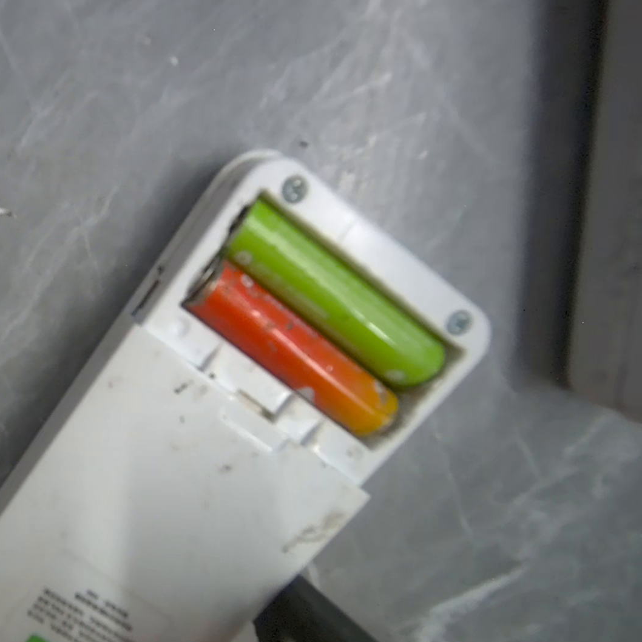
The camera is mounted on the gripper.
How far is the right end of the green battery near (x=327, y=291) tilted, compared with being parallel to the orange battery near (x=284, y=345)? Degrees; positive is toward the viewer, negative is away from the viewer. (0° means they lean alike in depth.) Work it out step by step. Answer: Ends: right (x=431, y=377); left (x=240, y=219)
Axis, left to right (right, down, forward): [0.64, 0.59, 0.50]
Other ends: right (x=386, y=426); left (x=201, y=278)
Other axis, left to right: [0.64, 0.59, 0.50]
Result: 0
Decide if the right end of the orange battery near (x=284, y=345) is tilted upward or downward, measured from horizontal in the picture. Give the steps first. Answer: Ends: right (x=386, y=426); left (x=201, y=278)
Result: Down.
